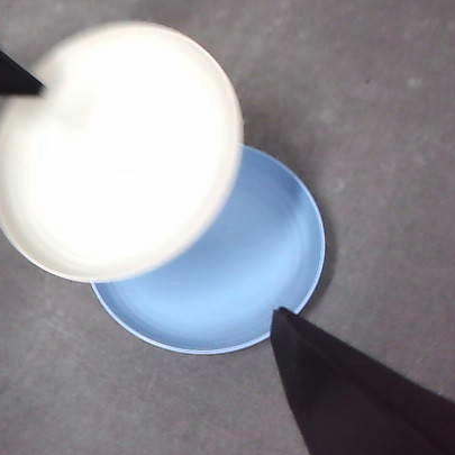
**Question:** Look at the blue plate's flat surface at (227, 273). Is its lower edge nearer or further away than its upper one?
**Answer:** nearer

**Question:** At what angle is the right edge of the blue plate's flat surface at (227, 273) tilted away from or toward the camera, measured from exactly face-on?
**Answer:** 0°

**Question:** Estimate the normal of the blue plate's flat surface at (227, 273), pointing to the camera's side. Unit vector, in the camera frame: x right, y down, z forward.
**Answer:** [0.00, -0.46, -0.89]

